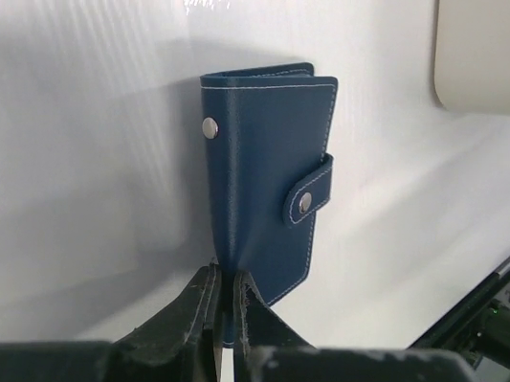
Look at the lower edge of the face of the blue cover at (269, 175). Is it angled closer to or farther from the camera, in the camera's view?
Farther.
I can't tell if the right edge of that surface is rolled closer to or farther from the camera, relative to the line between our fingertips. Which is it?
Farther.
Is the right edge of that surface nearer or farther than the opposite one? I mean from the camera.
Farther.
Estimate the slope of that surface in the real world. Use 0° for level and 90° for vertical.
12°.
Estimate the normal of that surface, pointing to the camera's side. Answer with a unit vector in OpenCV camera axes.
[0.75, 0.26, -0.61]
